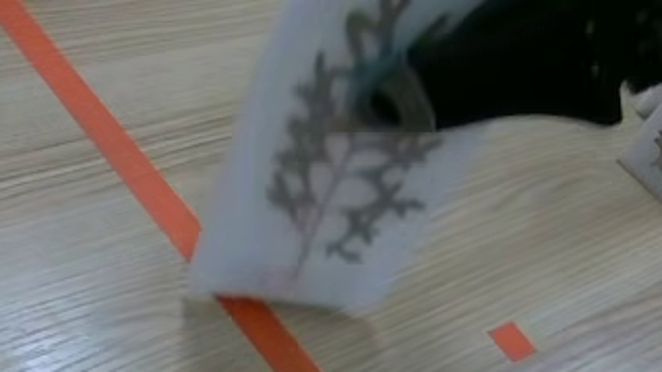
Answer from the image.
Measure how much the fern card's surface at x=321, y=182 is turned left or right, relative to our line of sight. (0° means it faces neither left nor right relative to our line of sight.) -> 11° right
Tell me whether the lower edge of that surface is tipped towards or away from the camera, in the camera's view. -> away
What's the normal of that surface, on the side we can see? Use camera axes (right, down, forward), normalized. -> (0.16, 0.62, -0.77)
